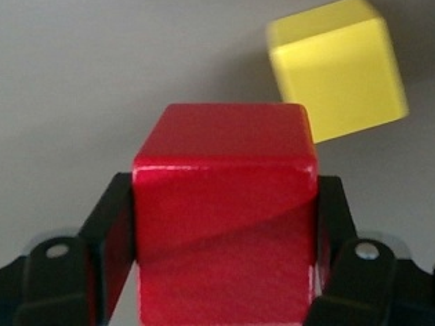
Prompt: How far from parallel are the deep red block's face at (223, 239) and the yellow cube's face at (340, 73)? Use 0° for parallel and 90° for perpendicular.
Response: 6°

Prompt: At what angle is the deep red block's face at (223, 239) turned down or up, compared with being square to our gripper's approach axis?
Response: Down by 4°

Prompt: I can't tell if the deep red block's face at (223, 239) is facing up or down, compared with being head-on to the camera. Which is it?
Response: Down

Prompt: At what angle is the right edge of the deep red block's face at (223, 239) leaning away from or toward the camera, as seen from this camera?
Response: Toward by 6°

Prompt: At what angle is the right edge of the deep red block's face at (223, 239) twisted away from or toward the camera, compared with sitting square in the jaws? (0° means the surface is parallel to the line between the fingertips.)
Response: Toward by 2°

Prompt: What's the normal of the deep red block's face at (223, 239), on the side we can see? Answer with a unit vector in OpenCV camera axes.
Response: (-0.10, 0.43, -0.90)

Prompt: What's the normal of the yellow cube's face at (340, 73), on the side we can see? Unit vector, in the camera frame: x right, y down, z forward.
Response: (-0.06, 0.51, -0.86)

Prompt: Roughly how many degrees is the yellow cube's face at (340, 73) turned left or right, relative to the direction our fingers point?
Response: 0°

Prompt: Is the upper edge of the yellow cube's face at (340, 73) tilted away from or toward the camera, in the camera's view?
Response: Toward

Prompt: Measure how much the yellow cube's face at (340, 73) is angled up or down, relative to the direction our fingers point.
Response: Down by 9°

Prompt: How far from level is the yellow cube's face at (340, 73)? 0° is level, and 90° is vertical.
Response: 0°

